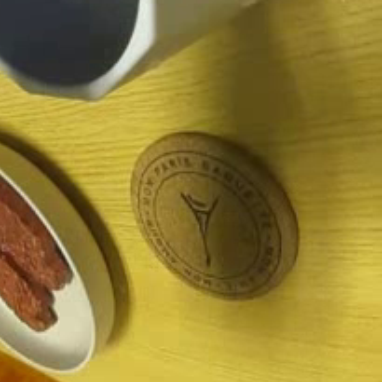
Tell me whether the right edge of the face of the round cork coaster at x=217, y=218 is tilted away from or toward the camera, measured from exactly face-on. toward the camera
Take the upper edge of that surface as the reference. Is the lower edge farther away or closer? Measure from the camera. farther away
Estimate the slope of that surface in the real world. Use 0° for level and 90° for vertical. 1 degree
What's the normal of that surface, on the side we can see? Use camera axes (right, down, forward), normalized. x=-0.62, y=0.44, z=-0.65
